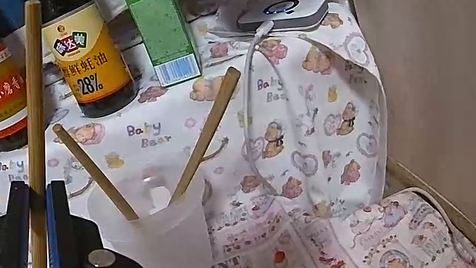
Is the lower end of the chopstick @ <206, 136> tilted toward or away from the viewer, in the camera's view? Away
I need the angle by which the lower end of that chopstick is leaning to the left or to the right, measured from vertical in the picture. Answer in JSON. {"direction": "left", "degrees": 25}
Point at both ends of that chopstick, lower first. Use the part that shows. <172, 203> and <235, 68>
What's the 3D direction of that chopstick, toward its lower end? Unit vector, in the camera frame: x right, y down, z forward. [-0.35, 0.60, 0.71]
